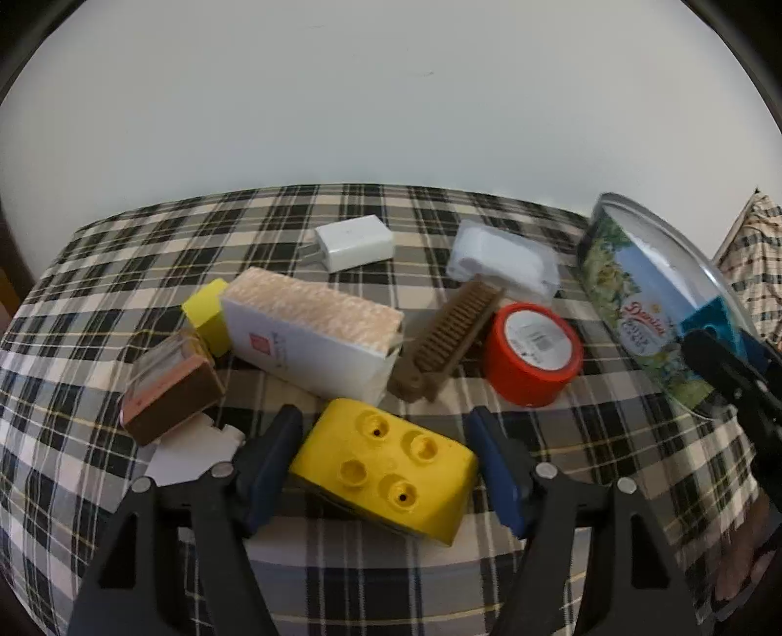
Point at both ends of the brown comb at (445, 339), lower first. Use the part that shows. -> (397, 399) and (491, 278)
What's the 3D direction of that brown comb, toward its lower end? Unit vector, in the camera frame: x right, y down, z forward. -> [-0.58, 0.56, -0.59]
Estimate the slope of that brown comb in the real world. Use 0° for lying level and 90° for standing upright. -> 0 degrees.
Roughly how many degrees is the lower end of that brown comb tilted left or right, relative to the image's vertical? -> Left by 38 degrees.
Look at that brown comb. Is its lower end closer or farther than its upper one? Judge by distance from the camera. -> Closer.
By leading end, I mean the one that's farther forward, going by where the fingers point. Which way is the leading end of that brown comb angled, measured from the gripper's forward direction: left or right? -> Right.
